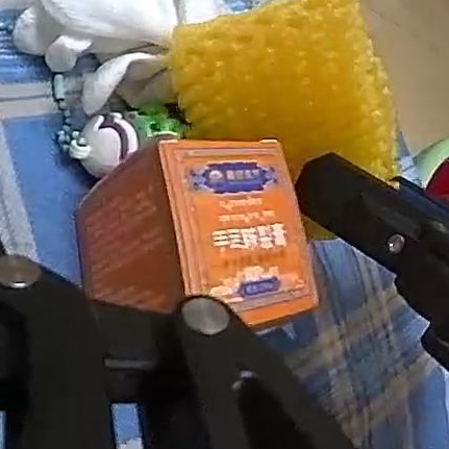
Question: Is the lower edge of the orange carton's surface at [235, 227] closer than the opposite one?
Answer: Yep

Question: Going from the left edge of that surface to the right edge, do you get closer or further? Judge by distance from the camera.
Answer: Further

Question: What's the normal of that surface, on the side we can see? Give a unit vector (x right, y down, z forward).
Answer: x=0.65, y=-0.32, z=-0.69

